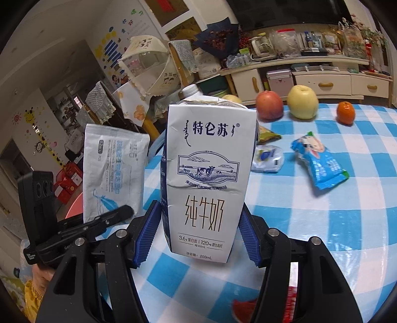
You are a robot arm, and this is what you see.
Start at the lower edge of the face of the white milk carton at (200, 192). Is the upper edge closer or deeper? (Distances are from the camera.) closer
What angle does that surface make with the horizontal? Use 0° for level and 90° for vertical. 66 degrees
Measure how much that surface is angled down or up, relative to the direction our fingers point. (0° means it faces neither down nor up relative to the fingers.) down by 3 degrees
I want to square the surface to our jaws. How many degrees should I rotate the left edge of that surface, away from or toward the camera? turn it toward the camera by 9 degrees
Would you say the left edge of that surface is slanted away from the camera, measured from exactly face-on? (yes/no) yes
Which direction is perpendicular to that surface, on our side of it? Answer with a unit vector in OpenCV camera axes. x=-0.16, y=0.28, z=-0.94
